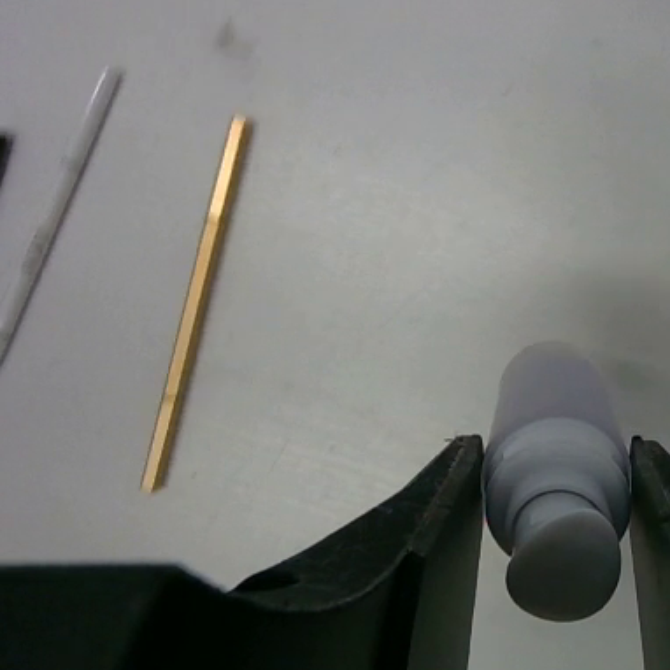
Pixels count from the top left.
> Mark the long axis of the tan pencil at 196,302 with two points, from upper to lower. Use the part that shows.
242,116 and 150,492
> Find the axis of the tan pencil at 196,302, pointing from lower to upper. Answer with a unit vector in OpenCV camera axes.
[0.25, -0.96, -0.14]
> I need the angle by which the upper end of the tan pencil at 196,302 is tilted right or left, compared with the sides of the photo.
14 degrees right
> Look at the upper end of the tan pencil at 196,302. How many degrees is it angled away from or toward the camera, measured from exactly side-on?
8 degrees toward
